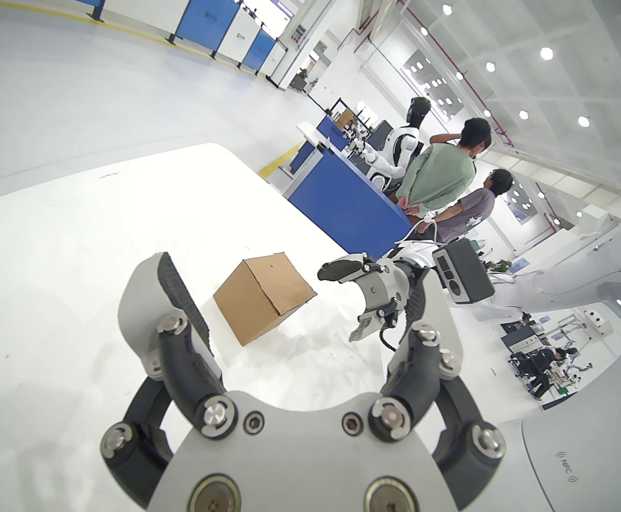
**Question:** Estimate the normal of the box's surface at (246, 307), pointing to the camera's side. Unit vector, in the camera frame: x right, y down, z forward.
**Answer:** (-0.44, 0.08, -0.90)

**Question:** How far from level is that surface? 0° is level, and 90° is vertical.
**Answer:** 85°

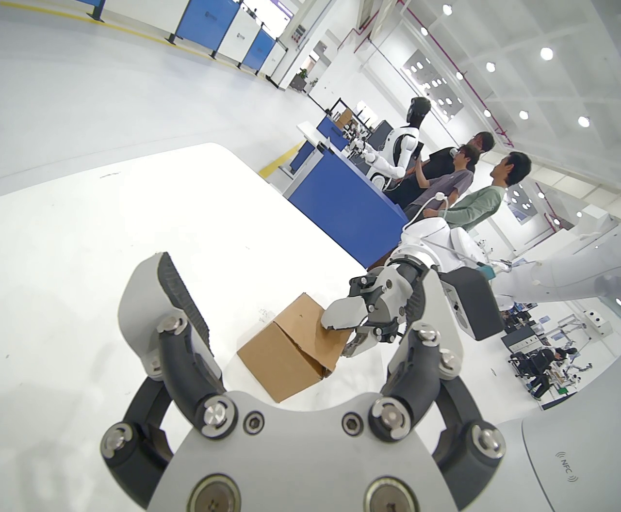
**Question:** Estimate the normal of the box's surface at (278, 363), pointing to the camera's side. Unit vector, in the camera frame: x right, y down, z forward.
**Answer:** (-0.38, 0.18, -0.91)

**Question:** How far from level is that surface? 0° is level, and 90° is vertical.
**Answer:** 86°

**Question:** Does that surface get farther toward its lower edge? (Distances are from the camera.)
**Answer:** yes

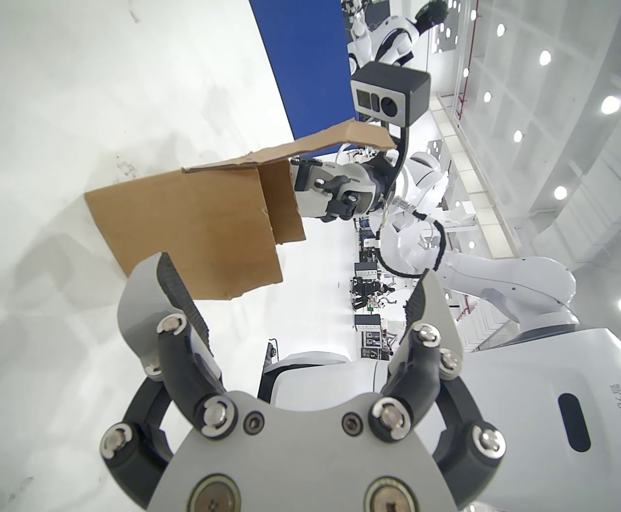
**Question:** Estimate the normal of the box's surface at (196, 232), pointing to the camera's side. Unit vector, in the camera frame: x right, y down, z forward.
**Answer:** (0.09, 0.41, -0.91)

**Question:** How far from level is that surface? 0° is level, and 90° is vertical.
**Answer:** 72°

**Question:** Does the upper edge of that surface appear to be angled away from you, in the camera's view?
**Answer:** no

